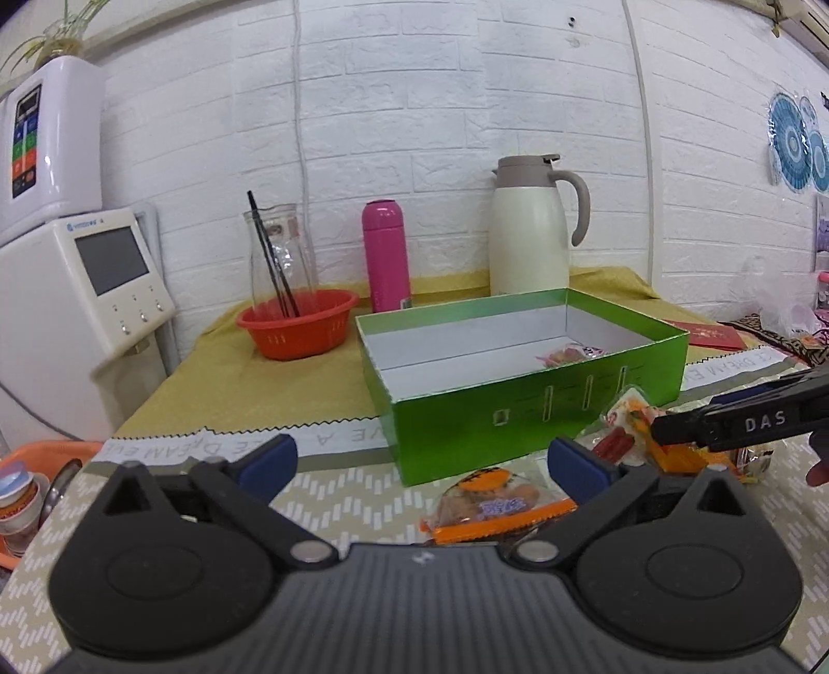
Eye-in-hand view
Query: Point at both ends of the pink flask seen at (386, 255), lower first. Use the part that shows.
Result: (391, 311) and (381, 200)
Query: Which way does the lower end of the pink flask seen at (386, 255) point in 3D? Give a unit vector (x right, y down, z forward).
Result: (0.08, 0.95, 0.30)
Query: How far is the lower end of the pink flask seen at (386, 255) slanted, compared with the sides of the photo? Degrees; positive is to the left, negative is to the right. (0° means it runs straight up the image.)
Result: -5
